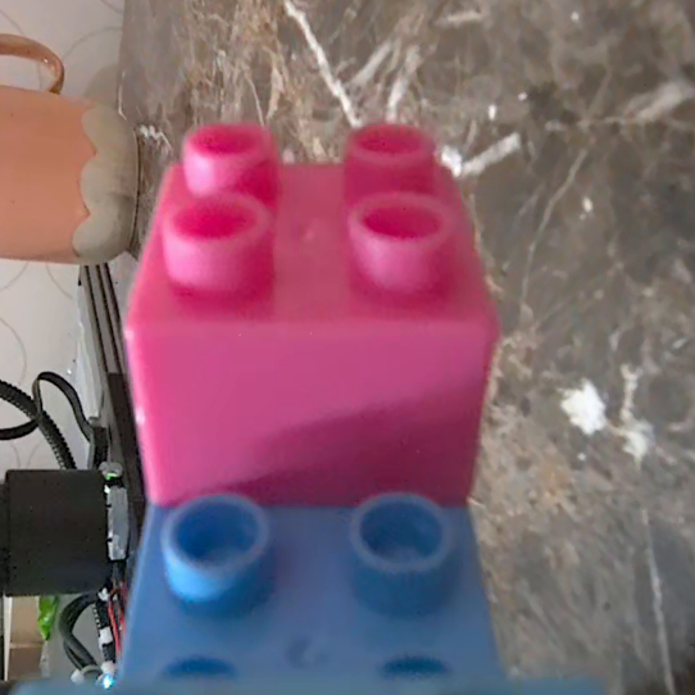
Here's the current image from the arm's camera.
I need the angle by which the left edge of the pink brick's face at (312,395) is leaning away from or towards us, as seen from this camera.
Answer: 2° towards
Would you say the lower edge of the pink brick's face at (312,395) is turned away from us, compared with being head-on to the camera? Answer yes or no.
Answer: yes
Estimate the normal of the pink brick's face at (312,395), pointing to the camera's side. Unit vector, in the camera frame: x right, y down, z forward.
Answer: (0.06, 0.48, -0.87)
